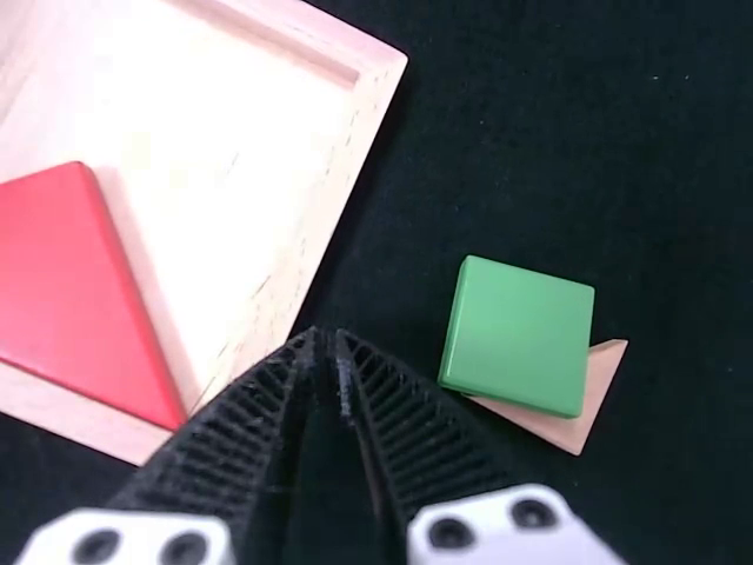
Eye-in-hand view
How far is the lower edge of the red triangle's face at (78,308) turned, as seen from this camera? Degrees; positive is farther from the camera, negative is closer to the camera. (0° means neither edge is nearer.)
0
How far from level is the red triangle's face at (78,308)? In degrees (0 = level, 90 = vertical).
2 degrees
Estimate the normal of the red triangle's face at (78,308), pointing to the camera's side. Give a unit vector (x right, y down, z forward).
x=0.14, y=-0.05, z=-0.99
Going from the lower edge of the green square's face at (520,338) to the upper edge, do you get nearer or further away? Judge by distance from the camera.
Further away
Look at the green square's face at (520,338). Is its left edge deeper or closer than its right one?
Closer
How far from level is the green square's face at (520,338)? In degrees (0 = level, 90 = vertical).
13 degrees
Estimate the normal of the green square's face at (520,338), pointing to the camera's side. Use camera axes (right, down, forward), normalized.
x=0.10, y=-0.28, z=-0.95
